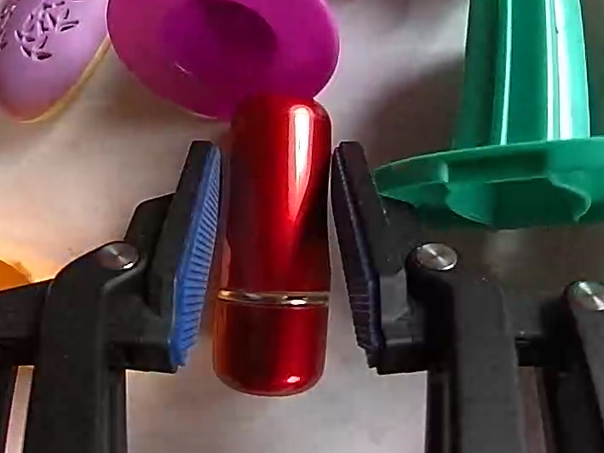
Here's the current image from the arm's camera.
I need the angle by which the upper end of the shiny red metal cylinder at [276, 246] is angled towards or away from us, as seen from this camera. 2° away from us
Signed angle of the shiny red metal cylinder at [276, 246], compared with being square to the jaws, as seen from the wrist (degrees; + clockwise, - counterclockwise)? 5
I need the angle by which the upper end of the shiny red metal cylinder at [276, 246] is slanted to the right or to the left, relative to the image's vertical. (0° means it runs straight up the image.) 4° to the right
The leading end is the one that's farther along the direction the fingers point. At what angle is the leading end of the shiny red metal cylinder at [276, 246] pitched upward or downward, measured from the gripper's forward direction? 48° upward
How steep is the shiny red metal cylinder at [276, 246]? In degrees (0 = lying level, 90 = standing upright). 1°
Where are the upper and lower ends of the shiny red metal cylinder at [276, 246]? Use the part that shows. [286, 95] and [266, 396]
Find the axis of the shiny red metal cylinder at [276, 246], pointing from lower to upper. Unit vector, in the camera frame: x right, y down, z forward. (0.05, -1.00, 0.08)
